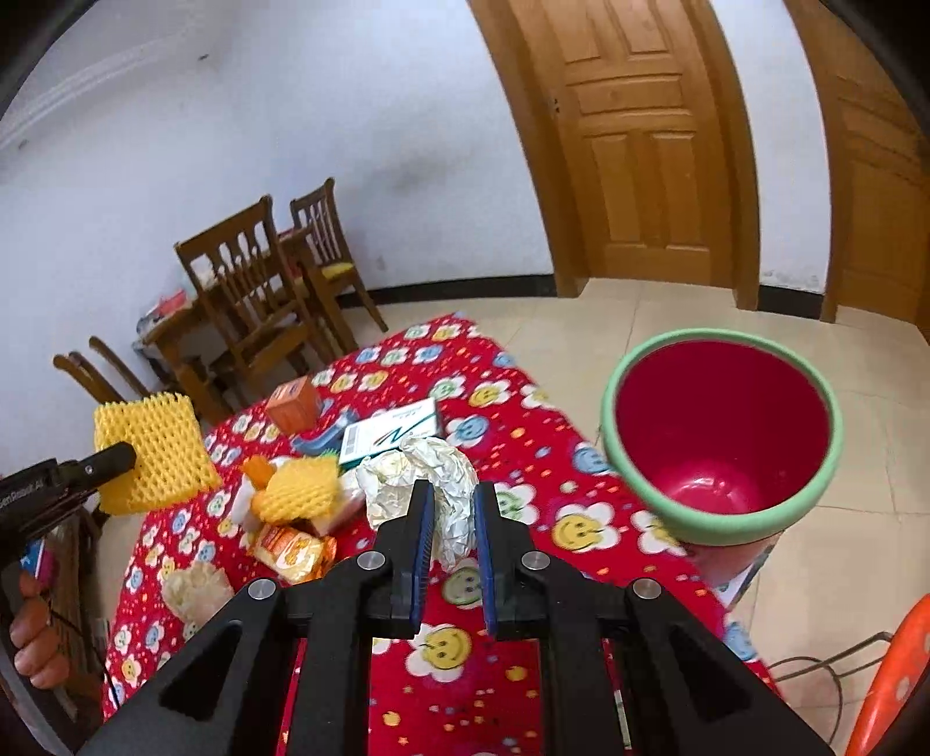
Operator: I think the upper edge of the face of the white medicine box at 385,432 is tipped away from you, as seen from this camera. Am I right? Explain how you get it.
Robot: Normal (right, down, forward): x=-0.30, y=-0.77, z=-0.56
Result: Yep
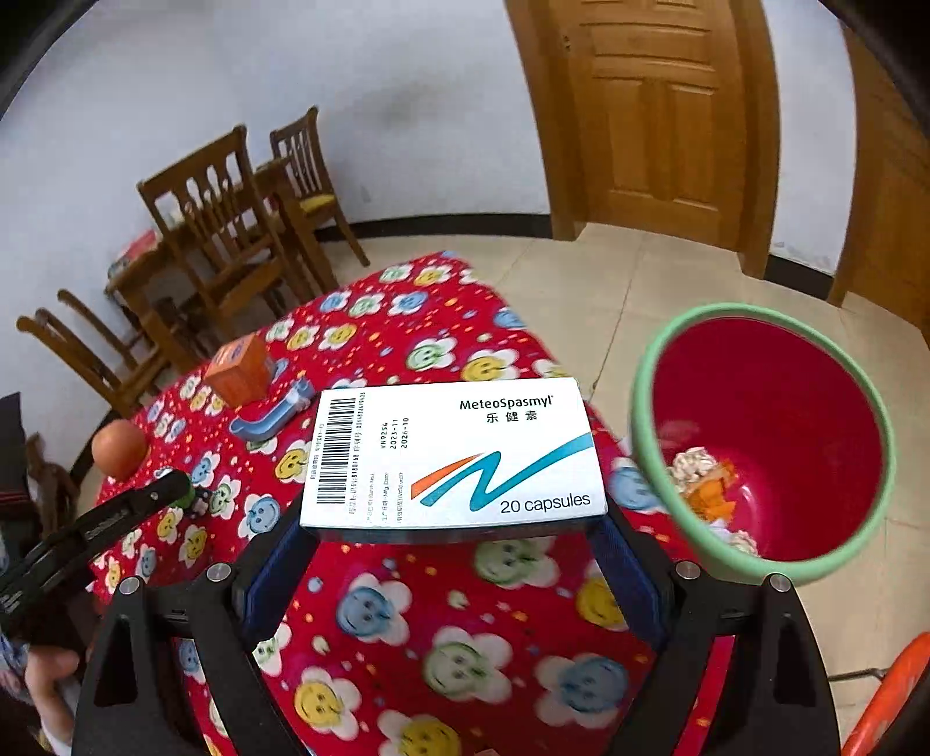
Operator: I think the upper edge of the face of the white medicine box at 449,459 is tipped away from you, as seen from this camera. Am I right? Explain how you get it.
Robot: Normal (right, down, forward): x=-0.01, y=-0.62, z=-0.78
Result: Yep
